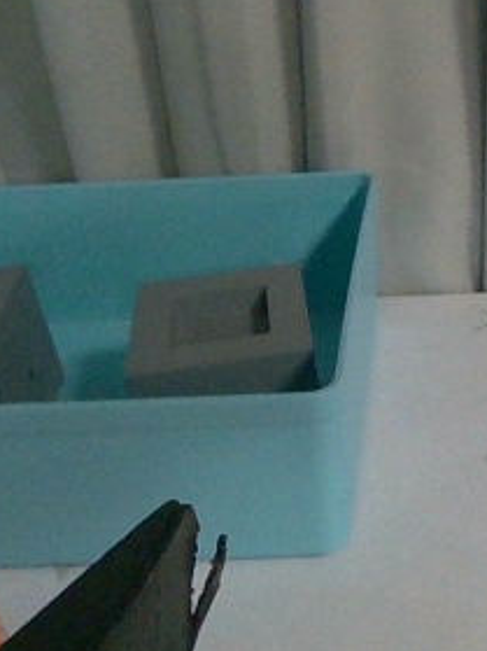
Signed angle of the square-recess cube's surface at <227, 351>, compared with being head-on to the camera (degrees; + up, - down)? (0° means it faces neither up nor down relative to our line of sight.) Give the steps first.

Normal (right, down, forward): x=-0.11, y=-0.84, z=-0.53
Result: 56

